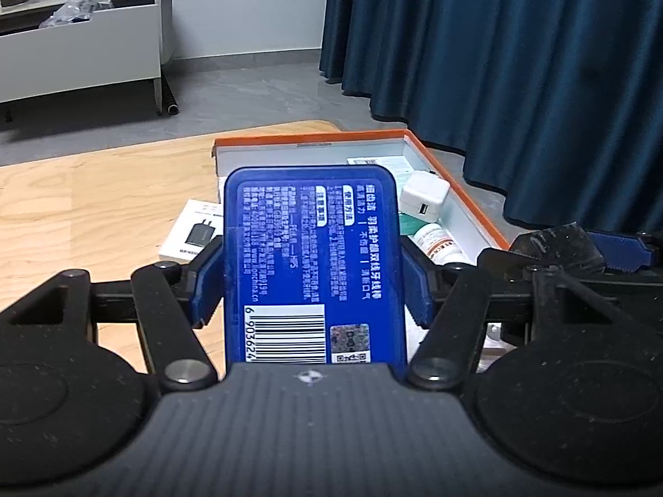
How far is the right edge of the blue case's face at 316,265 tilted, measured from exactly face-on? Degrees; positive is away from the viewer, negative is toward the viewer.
1
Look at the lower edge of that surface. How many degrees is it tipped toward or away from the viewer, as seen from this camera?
Toward by 5°
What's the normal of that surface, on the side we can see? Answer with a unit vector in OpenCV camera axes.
(0.05, -0.13, -0.99)
